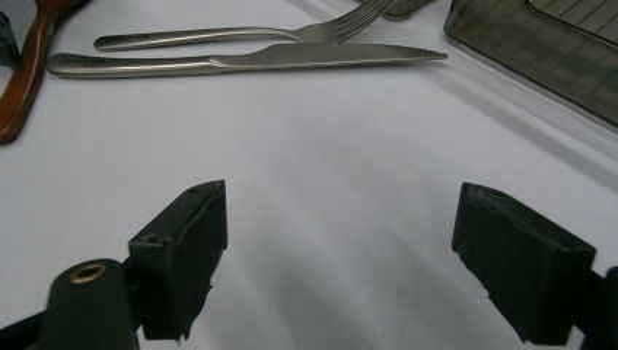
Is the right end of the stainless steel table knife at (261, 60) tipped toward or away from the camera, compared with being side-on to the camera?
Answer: toward the camera
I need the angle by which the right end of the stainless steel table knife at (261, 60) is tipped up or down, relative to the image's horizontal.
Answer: 3° up
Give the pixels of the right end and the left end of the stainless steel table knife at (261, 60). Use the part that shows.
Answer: (447, 50) and (49, 73)
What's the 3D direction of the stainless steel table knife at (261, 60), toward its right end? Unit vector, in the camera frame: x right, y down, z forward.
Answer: [1.00, -0.02, -0.09]
